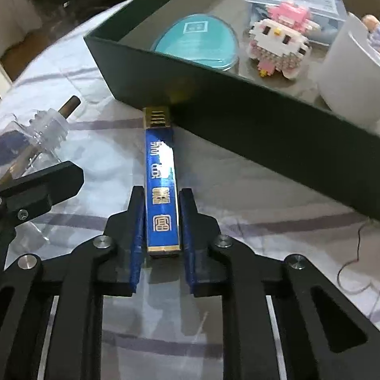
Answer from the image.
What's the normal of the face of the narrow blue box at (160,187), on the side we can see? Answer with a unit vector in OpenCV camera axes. x=0.05, y=-0.37, z=-0.93
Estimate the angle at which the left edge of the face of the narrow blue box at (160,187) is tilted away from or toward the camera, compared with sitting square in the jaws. away by 4 deg
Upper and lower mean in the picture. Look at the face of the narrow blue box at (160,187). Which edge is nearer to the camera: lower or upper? lower
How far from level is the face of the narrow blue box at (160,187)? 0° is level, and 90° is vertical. 9 deg
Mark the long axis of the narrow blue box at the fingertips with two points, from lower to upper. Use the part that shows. (163,255) and (157,107)
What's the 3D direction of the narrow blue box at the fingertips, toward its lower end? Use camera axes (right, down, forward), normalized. x=0.09, y=0.92, z=-0.37
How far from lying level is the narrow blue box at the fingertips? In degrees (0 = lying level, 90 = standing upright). 0 deg
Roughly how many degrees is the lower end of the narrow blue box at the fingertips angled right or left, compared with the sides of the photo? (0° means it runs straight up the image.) right by 2 deg
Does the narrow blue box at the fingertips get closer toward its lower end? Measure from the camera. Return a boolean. true
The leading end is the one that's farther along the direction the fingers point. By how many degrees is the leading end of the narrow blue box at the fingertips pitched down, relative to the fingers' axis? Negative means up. -40
